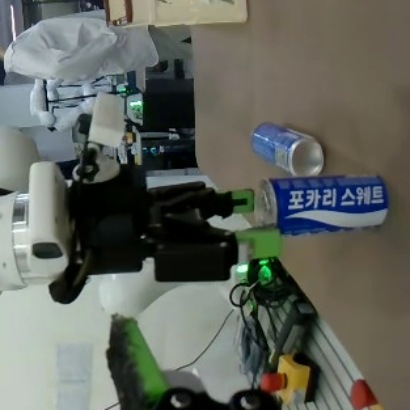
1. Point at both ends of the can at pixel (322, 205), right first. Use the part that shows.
(388, 201) and (255, 209)
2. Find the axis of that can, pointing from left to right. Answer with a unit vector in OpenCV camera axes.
(0.97, -0.05, 0.25)
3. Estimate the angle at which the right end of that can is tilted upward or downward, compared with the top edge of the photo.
3 degrees up.
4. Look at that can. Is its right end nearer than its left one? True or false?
False.
